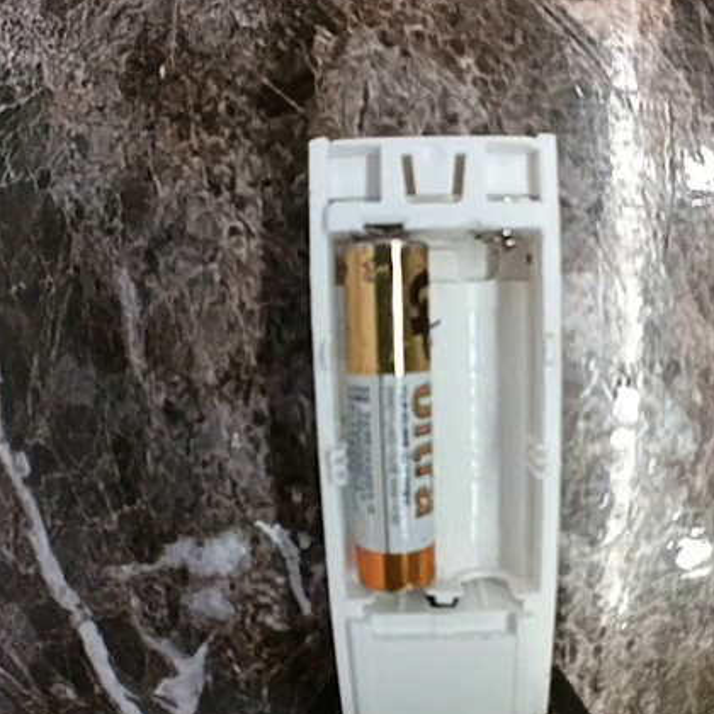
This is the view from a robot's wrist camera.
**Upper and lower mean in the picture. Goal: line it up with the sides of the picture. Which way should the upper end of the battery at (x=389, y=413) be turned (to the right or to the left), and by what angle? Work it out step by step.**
Ends: upper (x=384, y=236); lower (x=397, y=590)
Result: Turn it 2° right

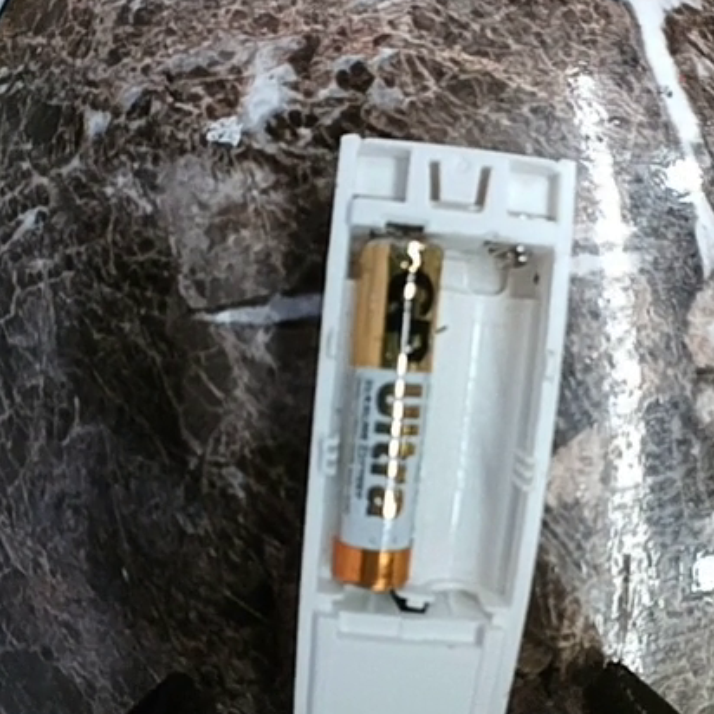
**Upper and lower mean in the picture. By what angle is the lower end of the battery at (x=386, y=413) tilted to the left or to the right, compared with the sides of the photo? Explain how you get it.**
Ends: lower (x=364, y=589); upper (x=407, y=236)
Result: 7° left

